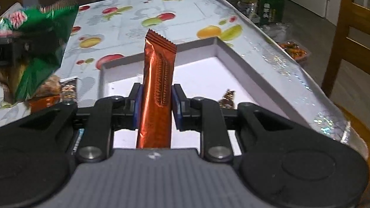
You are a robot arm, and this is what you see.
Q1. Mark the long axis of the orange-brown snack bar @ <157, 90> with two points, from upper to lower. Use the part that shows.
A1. <161, 30> and <153, 149>

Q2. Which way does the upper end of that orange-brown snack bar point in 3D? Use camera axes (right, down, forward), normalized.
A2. (-0.02, -0.86, 0.51)

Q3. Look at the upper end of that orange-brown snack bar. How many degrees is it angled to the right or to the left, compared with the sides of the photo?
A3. right by 4°

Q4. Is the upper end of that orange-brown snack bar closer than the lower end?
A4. no

